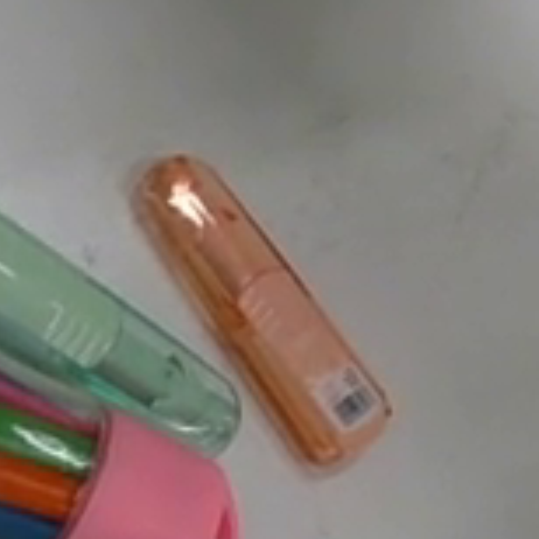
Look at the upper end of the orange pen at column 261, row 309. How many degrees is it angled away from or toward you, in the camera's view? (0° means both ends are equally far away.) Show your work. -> Ends: upper column 158, row 157; lower column 360, row 456
Axis, lower to upper (right, down, forward): (-0.56, -0.82, 0.11)
Result: away by 5°
